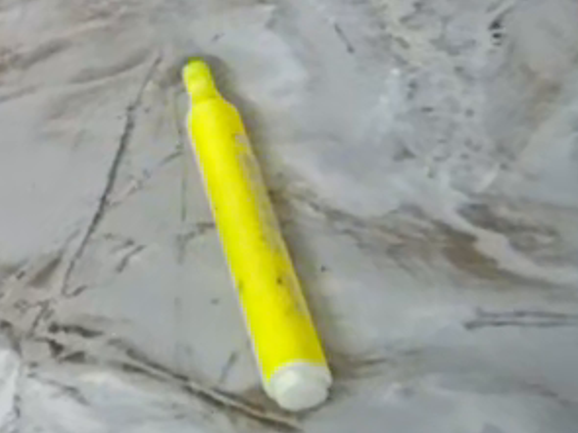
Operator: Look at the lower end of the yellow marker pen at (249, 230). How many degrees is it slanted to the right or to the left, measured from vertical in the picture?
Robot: 18 degrees to the right
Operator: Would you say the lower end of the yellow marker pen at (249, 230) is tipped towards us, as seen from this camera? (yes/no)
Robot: Yes
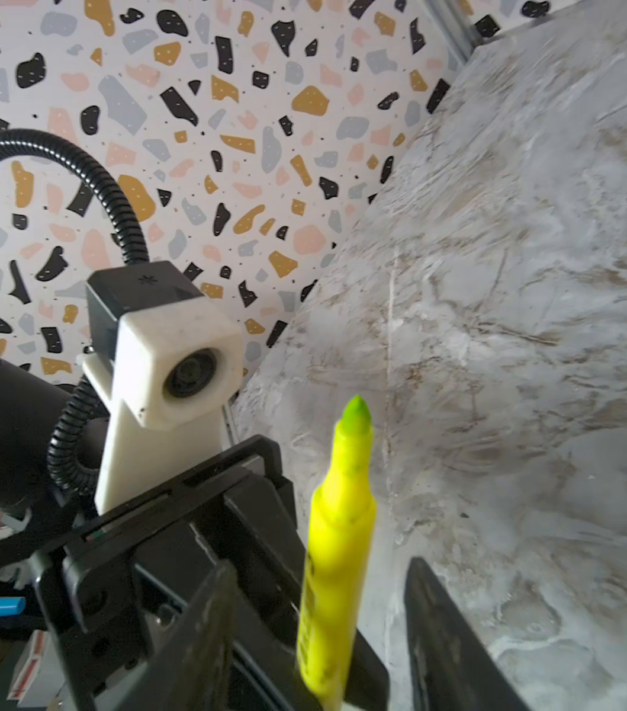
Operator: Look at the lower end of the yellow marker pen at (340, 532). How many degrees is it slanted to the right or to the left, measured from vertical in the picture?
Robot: 7 degrees to the left
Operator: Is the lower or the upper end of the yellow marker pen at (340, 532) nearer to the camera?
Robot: The upper end
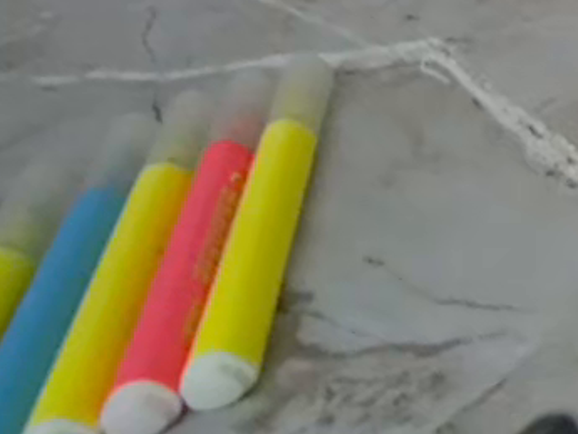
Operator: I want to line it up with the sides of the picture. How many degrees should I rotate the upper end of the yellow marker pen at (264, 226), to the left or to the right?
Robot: Turn it 16 degrees to the left
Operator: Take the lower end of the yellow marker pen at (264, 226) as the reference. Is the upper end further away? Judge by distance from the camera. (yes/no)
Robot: Yes
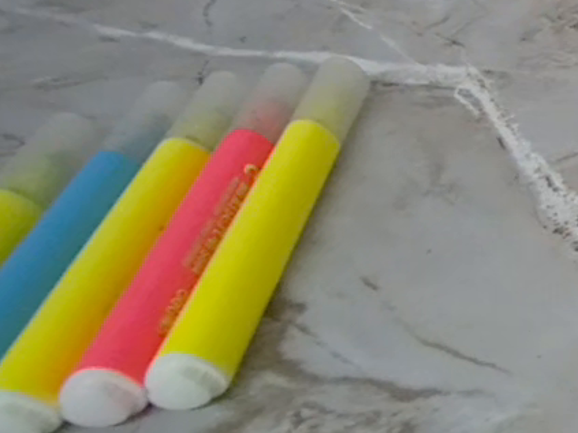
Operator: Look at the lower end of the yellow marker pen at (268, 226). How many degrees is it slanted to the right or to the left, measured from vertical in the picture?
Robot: 27 degrees to the left
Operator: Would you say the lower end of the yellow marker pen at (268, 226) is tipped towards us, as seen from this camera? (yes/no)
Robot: Yes
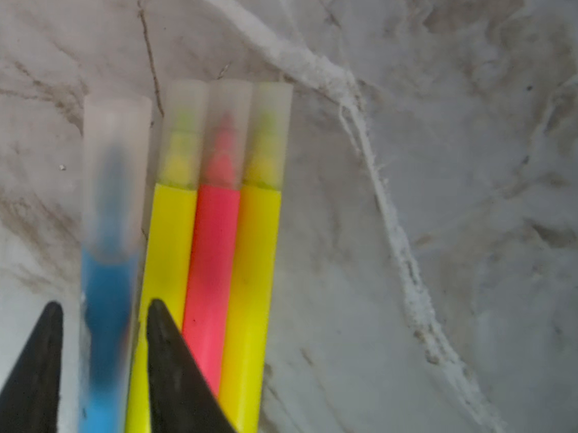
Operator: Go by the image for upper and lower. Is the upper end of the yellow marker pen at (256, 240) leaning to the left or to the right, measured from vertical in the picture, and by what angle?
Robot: 6 degrees to the right
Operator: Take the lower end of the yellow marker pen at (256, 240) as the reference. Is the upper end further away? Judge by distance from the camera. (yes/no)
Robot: No
